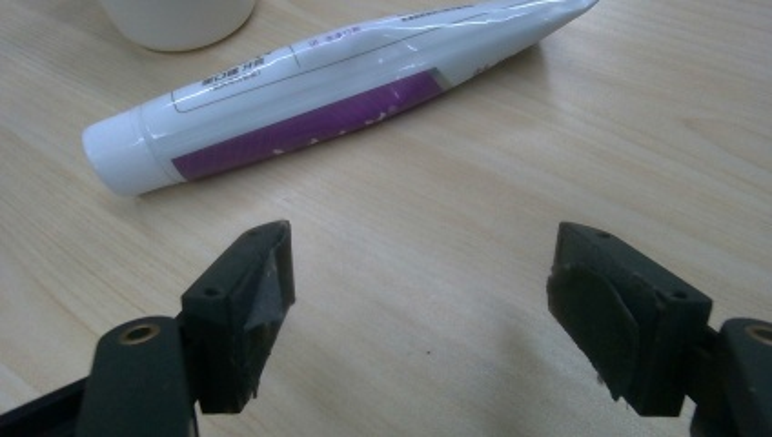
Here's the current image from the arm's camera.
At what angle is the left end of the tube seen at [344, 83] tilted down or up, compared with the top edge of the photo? Down by 18°.
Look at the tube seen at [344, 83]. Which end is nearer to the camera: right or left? Left.
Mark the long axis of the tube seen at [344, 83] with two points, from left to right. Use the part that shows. [94, 165] and [596, 1]
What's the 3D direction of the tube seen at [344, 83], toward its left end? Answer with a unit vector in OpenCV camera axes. (-0.92, 0.36, -0.15)
